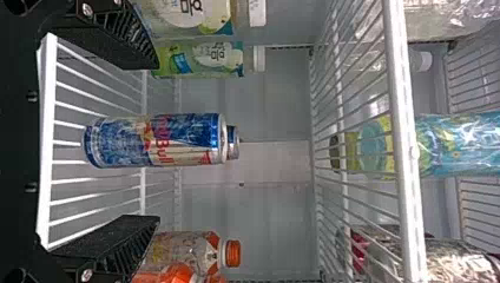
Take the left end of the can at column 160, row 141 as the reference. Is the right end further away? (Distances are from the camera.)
nope
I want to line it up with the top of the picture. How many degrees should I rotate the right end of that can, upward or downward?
turn it 2° down
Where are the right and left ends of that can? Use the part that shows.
column 226, row 139 and column 83, row 144
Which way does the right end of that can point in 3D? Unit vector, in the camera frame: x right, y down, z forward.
(1.00, -0.03, -0.08)
